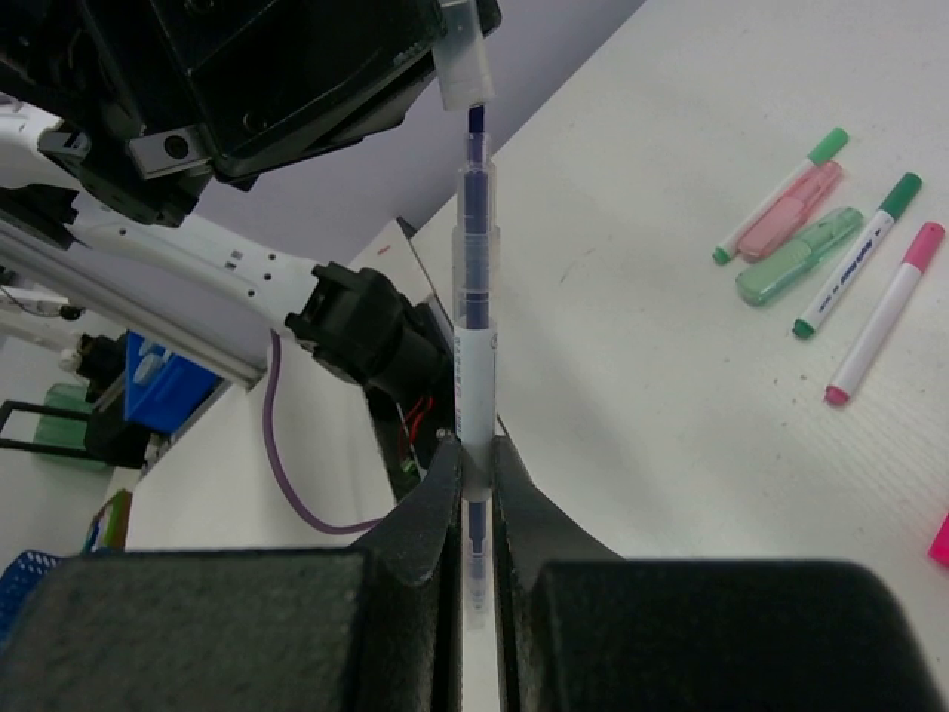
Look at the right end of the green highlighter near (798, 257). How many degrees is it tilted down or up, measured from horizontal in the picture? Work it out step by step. Ends: right (858, 211); left (743, 298)
Result: Up by 37°.
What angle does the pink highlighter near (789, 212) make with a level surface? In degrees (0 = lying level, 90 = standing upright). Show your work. Ends: upper (837, 163); lower (746, 257)
Axis, lower to upper (right, down, forward): (0.69, -0.72, -0.05)
Up: (-0.62, -0.47, -0.62)
Result: 3°.
